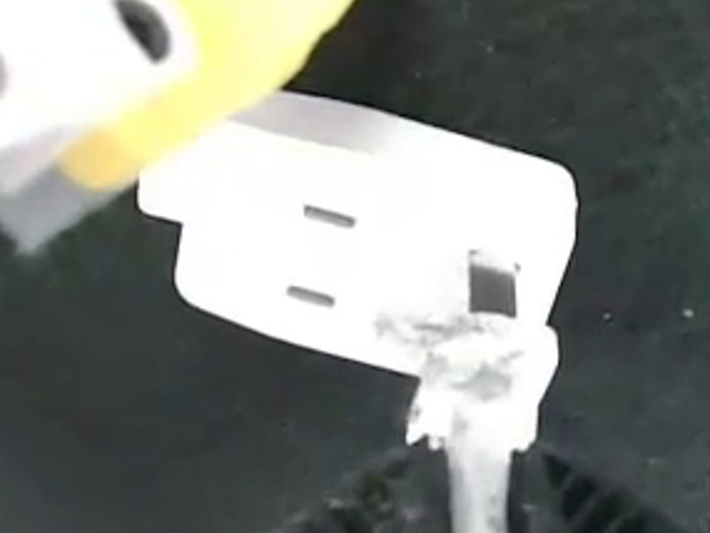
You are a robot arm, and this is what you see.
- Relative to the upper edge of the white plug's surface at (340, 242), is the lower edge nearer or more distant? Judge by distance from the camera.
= more distant
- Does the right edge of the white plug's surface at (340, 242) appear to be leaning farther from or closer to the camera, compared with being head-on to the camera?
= closer
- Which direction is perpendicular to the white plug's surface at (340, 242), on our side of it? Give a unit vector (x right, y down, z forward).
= x=-0.33, y=0.42, z=-0.85
